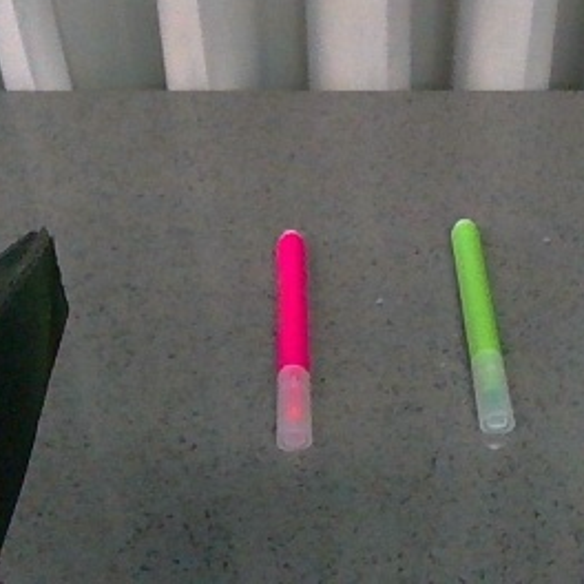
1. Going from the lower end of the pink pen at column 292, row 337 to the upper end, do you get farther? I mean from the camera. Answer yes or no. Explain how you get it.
Ends: upper column 290, row 231; lower column 294, row 450
Axis, lower to upper (right, down, forward): x=-0.02, y=-0.70, z=0.71
Result: Yes
